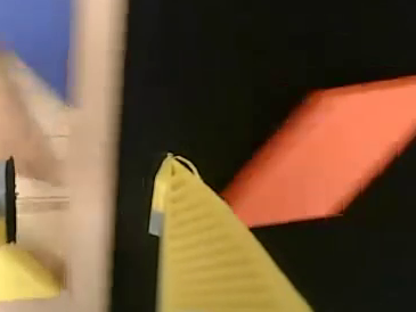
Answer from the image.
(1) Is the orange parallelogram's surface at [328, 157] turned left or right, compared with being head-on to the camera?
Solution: right
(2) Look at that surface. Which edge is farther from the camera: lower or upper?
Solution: lower
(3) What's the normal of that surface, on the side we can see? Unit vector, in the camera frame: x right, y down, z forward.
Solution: [0.36, 0.36, -0.86]
